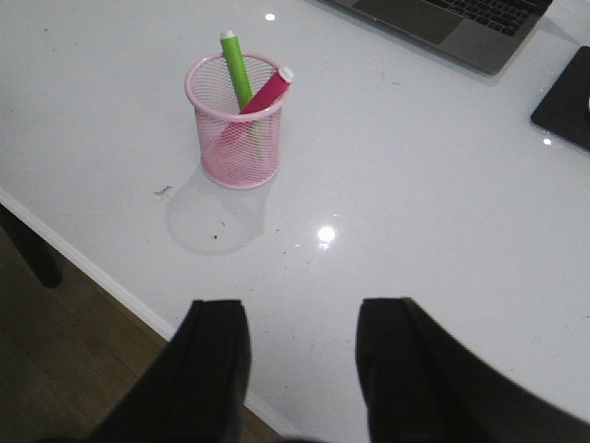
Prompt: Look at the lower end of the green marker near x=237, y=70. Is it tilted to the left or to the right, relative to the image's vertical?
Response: Right

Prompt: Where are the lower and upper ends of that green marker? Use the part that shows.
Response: x=248, y=107 and x=226, y=30

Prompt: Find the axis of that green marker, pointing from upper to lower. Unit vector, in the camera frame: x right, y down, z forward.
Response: [0.23, 0.86, 0.46]

